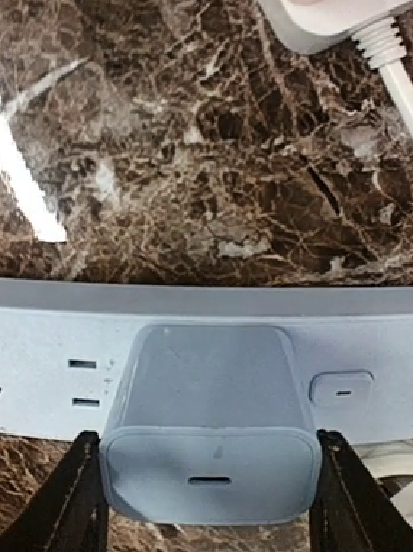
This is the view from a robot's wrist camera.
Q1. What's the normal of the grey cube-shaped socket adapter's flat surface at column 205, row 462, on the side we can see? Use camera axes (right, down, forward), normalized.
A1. x=-0.02, y=0.34, z=-0.94

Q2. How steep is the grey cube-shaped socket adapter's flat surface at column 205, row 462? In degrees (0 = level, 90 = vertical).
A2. 2 degrees.

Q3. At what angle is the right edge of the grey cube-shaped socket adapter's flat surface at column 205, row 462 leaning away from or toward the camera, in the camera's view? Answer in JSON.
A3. {"direction": "toward", "degrees": 2}

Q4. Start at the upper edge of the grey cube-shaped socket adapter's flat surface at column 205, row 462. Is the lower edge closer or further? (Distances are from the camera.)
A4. Further.

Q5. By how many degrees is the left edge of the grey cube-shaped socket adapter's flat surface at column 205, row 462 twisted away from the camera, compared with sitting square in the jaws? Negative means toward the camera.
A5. 0

